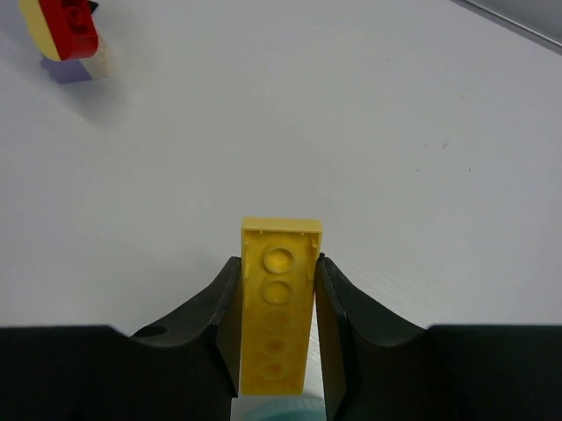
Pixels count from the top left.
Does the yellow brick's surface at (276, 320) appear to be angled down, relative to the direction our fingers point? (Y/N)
N
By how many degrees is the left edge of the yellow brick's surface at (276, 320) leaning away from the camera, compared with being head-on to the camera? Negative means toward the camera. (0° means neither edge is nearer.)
-2
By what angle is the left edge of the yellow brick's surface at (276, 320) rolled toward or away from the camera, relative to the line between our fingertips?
Toward by 3°.
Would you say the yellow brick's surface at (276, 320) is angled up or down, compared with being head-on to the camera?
Down.
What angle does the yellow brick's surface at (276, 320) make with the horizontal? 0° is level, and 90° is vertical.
43°.
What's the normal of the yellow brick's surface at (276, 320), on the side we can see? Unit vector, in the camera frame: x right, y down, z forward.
x=0.04, y=0.38, z=-0.92
